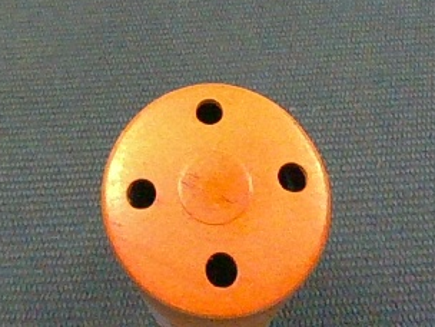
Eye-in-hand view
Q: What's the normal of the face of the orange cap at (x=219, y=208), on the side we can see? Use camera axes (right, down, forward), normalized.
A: (0.07, -0.39, -0.92)
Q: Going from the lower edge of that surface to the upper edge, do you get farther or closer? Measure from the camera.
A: farther
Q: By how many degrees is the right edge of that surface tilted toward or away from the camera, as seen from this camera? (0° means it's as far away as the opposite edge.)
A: 5° away
